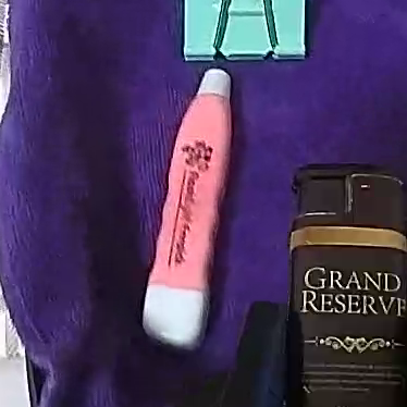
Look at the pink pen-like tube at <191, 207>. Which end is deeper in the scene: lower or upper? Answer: Upper
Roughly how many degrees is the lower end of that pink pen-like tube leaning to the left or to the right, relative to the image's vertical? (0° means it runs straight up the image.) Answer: 11° left
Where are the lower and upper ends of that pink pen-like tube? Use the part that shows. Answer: <168, 345> and <219, 68>
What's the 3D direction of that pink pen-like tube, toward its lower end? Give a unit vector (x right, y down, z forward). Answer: x=-0.16, y=0.86, z=-0.48
